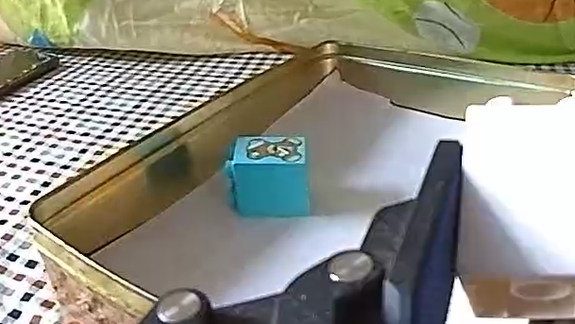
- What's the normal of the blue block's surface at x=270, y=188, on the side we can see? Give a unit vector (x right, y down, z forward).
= [-0.04, 0.39, -0.92]
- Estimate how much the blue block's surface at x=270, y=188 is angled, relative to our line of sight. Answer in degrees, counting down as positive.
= 26
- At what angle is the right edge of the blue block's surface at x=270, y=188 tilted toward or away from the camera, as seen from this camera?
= 4 degrees toward
